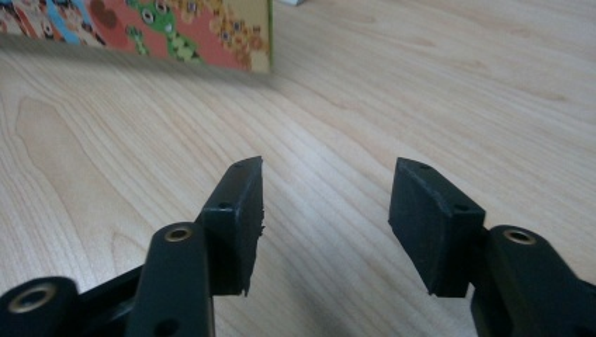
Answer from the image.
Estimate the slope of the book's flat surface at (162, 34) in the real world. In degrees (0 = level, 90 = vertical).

76°.

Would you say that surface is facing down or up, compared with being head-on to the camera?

Down.

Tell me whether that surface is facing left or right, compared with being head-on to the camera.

Left.

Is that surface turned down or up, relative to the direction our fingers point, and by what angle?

21° down.

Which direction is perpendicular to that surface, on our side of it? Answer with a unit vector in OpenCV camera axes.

[-0.20, 0.61, -0.76]

